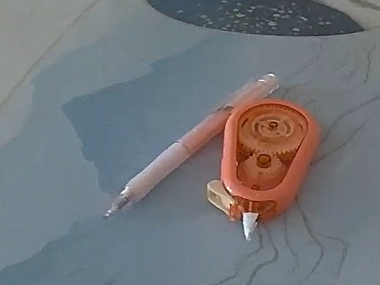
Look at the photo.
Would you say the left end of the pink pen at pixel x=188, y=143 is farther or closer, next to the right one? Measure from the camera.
closer
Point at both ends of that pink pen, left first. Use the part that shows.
x=109, y=219 and x=273, y=74
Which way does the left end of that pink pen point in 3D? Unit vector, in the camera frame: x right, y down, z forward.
x=-0.64, y=0.57, z=-0.52
